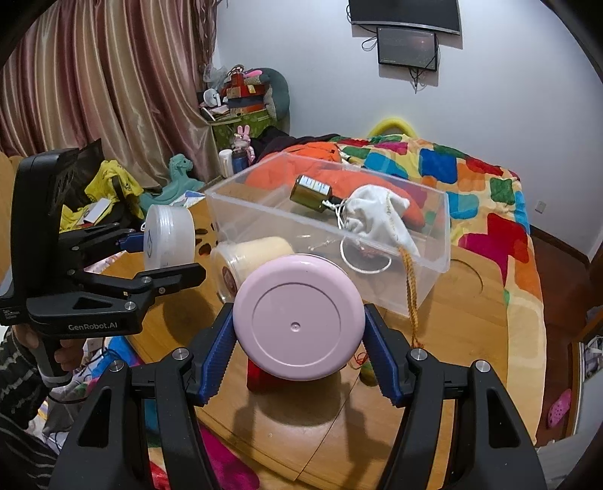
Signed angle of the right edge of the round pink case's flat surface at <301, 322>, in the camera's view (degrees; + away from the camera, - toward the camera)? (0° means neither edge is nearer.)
-7
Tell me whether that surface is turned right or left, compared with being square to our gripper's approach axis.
left
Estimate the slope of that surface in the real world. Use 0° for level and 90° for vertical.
49 degrees
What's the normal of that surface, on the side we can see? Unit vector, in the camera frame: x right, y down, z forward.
(-0.12, -0.02, -0.99)
